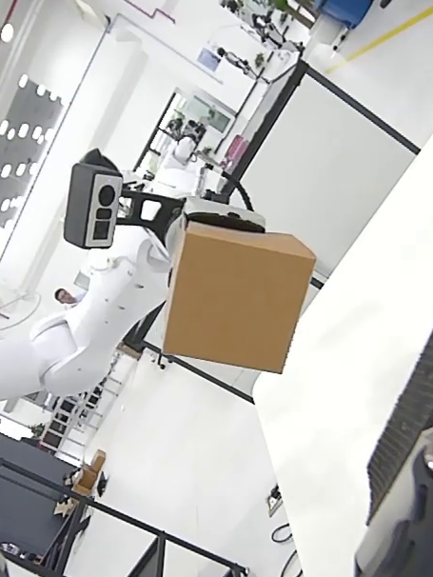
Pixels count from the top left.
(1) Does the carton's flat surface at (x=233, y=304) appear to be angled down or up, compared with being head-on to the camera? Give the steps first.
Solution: Normal (right, down, forward): [0.04, 0.29, -0.96]
Result: down
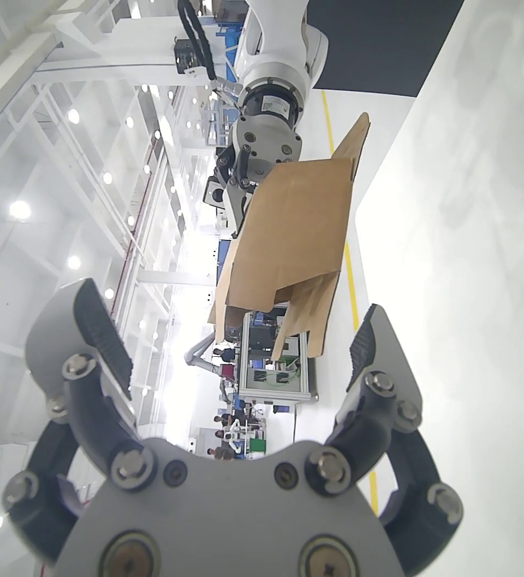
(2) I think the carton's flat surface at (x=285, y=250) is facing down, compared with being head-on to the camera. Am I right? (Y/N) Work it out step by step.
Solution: Normal (right, down, forward): [-0.25, -0.33, -0.91]
Result: N
